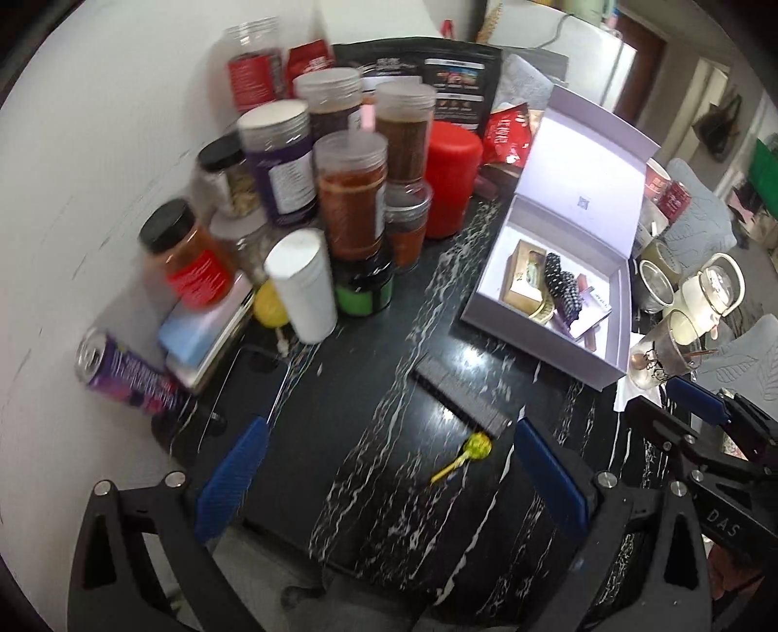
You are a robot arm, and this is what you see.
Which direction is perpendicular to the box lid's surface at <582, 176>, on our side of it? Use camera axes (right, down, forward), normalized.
(-0.22, 0.01, -0.97)
